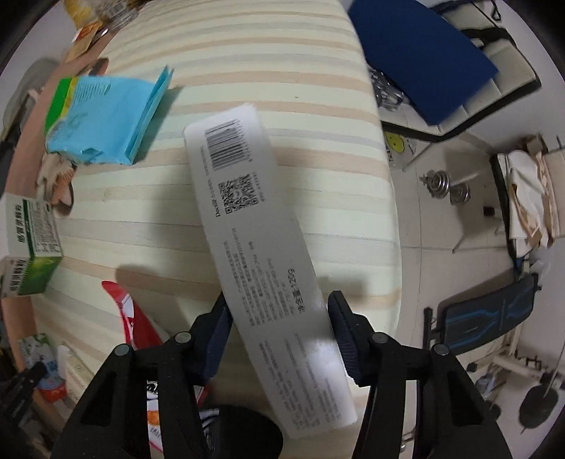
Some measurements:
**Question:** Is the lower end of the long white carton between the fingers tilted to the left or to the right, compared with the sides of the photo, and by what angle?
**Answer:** 16 degrees right

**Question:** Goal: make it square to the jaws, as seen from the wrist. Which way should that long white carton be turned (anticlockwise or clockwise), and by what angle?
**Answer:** Turn it 18 degrees clockwise

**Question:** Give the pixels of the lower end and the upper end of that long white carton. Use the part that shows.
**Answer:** column 319, row 435 and column 223, row 110

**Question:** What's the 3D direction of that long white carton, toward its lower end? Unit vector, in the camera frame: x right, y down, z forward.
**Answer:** [0.28, 0.95, -0.16]

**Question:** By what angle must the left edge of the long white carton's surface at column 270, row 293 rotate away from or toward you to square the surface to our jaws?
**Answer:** Turn it 2 degrees toward me

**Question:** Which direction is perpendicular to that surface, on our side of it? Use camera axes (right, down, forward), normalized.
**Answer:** [-0.01, -0.16, -0.99]

